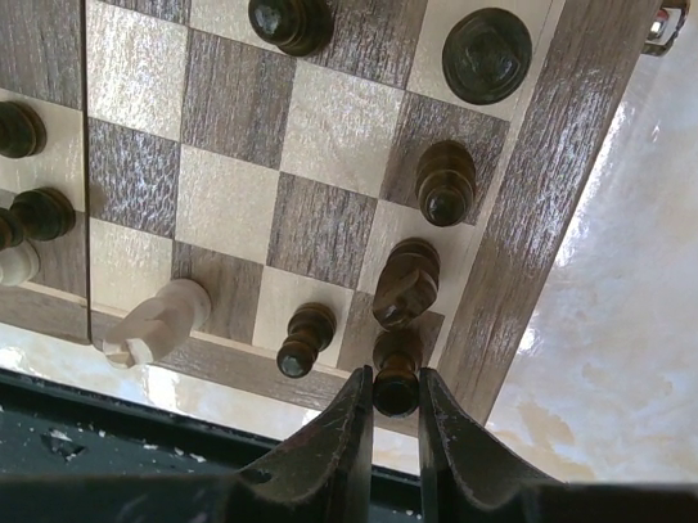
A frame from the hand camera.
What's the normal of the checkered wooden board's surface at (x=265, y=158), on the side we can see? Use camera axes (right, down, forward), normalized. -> [-0.19, 0.34, -0.92]
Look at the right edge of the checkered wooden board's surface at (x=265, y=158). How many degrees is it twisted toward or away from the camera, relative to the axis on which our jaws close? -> 5 deg toward
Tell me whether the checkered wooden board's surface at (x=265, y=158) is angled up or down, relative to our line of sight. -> down
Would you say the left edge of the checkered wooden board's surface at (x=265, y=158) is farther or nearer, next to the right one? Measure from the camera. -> farther
